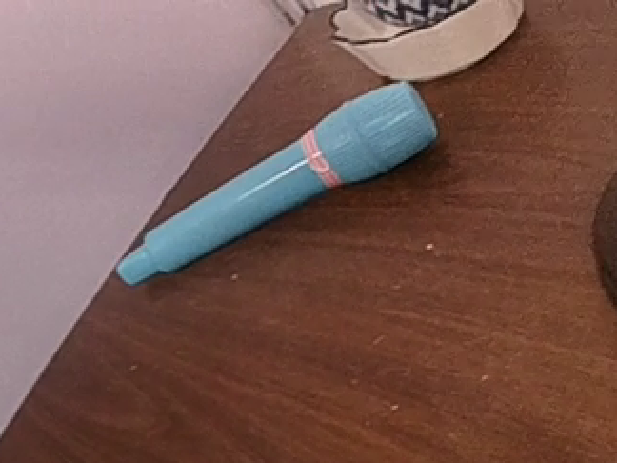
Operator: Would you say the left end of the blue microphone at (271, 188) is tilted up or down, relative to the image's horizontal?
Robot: Down.
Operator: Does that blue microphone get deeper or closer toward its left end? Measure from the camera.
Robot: Deeper.
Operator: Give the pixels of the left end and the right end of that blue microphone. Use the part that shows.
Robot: (121, 277) and (425, 105)
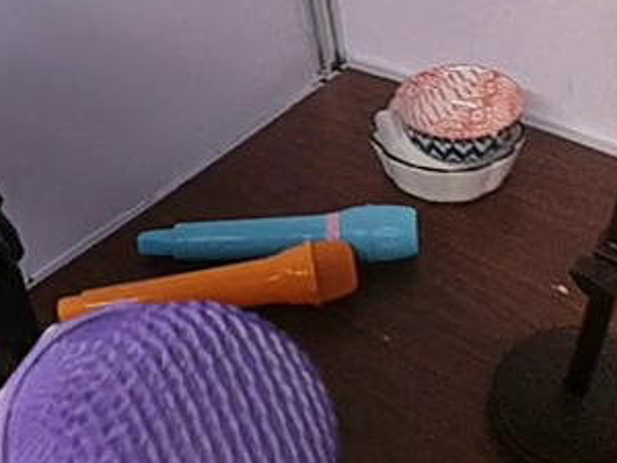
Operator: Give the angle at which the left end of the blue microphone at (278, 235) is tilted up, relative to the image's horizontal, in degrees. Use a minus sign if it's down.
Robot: -4
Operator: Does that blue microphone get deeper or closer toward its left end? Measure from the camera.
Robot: Deeper.
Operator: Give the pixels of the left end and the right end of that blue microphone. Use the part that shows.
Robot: (138, 245) and (418, 223)
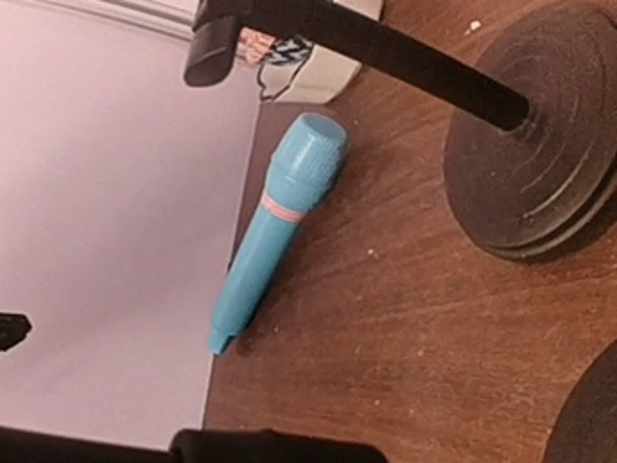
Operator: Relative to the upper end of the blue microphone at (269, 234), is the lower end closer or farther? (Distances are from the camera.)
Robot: Farther.
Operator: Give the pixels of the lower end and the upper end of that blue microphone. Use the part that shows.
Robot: (211, 352) and (328, 118)
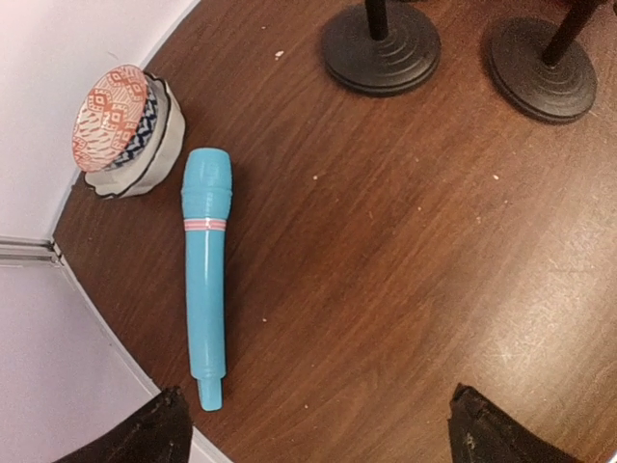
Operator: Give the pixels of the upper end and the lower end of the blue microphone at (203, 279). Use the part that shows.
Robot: (209, 148) and (210, 410)
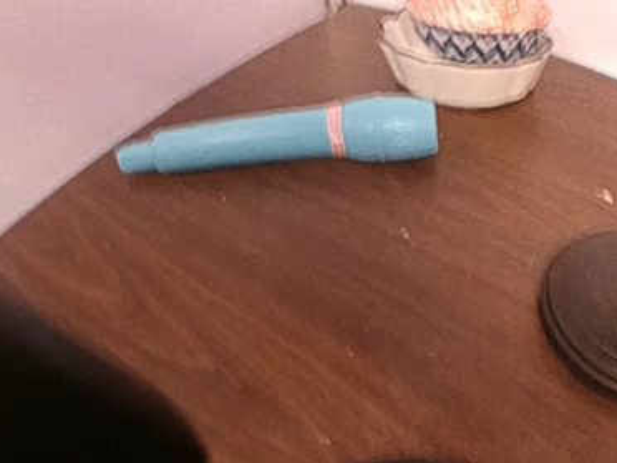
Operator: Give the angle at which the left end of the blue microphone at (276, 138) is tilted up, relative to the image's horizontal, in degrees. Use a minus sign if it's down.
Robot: -7
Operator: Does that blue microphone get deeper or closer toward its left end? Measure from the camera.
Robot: Deeper.
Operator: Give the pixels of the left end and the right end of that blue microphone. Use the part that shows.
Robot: (117, 163) and (437, 126)
